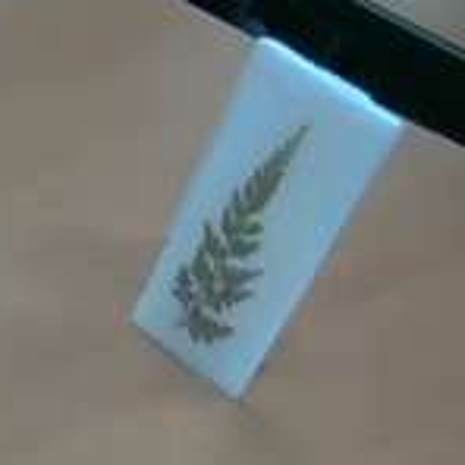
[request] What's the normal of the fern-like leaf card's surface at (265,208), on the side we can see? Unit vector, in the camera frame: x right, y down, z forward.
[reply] x=-0.48, y=0.15, z=-0.86
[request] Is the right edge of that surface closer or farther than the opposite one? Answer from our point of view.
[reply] Closer
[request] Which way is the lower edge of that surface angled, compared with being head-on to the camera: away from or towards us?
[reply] Away
